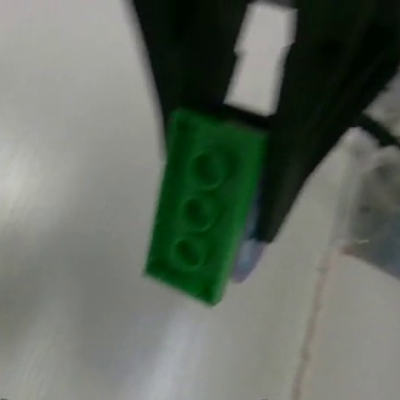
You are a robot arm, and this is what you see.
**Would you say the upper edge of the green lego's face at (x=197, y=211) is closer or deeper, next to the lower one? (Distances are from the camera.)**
closer

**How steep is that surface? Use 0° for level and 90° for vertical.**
62 degrees

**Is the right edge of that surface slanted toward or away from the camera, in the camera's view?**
toward the camera

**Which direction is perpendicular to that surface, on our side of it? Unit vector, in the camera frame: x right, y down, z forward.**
x=-0.43, y=0.20, z=-0.88

